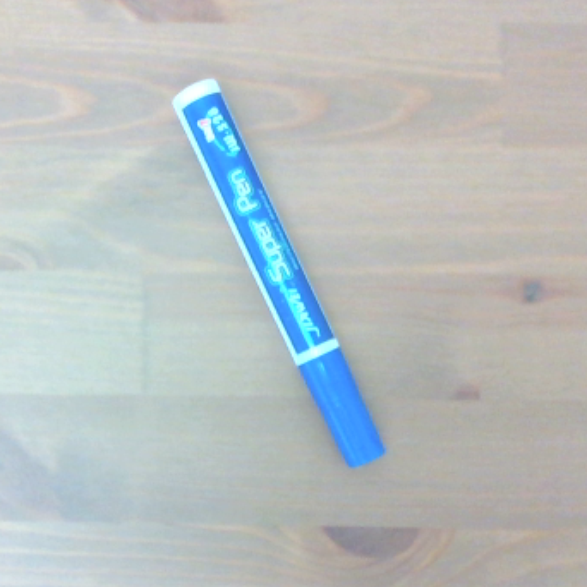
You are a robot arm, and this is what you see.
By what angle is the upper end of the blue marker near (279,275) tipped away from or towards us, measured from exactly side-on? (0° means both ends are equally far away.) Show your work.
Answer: Ends: upper (189,86); lower (369,461)
Axis, lower to upper (right, down, forward): x=-0.43, y=-0.90, z=0.00
Result: 1° away
